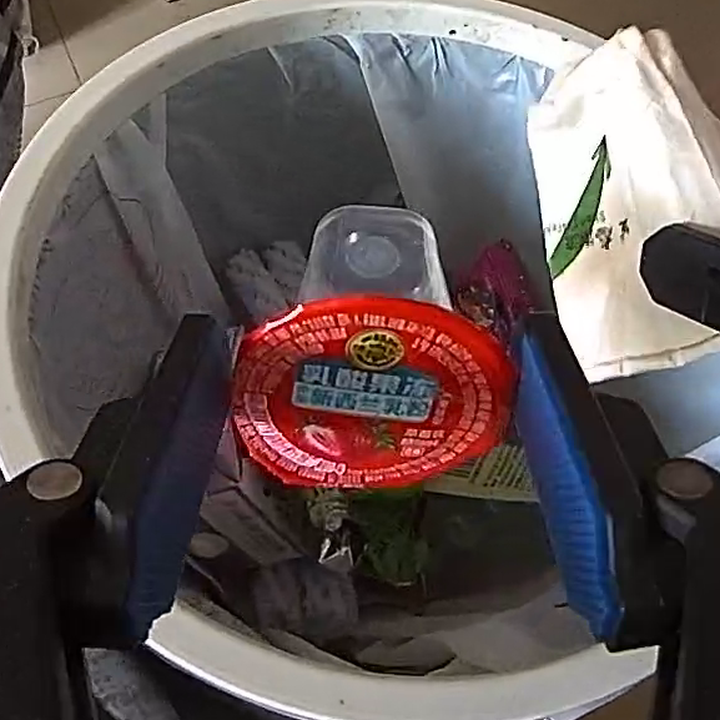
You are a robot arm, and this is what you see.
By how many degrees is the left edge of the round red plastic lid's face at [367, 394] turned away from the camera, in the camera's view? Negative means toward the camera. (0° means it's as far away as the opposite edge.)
2
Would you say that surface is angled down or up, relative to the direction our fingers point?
down
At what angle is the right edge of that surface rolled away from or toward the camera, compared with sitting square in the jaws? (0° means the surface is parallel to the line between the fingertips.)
1 degree toward the camera
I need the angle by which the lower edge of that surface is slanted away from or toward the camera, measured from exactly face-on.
43 degrees away from the camera
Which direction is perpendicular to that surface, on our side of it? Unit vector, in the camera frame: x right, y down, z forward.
[-0.03, 0.65, -0.76]
